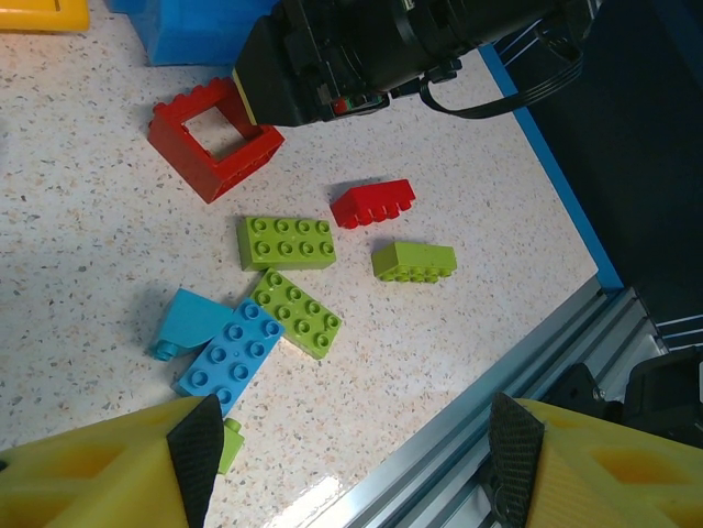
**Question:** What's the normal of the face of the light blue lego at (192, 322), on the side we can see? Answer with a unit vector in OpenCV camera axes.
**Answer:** x=0.54, y=-0.32, z=-0.78

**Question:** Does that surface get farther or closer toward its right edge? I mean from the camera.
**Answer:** Farther

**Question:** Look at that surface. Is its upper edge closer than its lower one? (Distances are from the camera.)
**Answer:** No

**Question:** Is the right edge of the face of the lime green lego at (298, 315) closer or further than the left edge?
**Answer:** Further

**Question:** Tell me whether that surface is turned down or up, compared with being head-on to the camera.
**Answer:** Up

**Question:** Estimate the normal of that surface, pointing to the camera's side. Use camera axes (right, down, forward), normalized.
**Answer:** x=0.53, y=-0.33, z=-0.78

